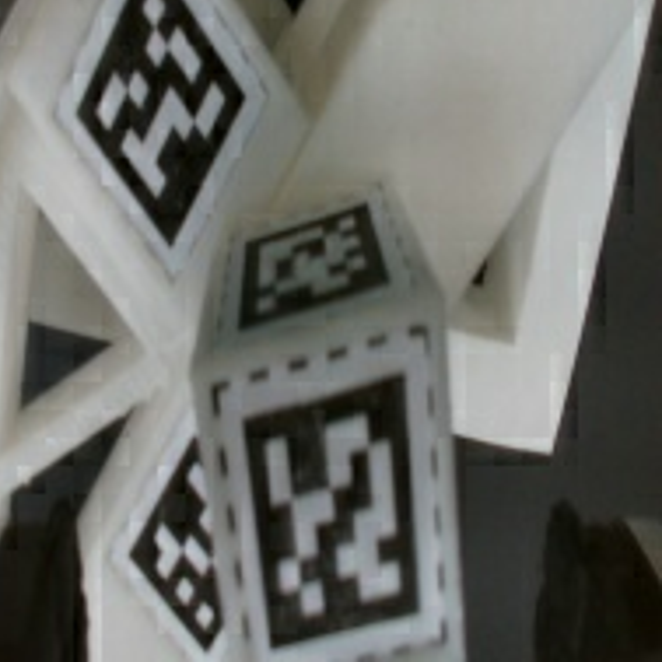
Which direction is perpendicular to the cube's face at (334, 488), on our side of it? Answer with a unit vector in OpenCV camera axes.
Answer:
x=0.09, y=0.40, z=-0.91
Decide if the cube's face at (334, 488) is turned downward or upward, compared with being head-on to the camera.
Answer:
downward
